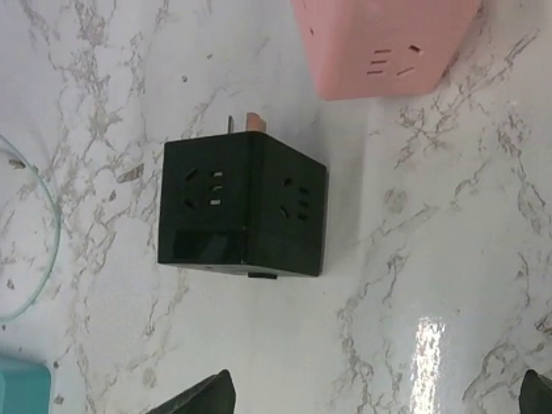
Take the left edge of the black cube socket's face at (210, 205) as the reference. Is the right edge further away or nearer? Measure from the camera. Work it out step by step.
Normal (right, down, forward): (-0.60, -0.21, -0.78)
Result: nearer
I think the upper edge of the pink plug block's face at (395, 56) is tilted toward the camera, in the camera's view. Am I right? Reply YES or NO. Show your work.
Normal (right, down, forward): (0.20, 0.90, -0.38)
Result: YES
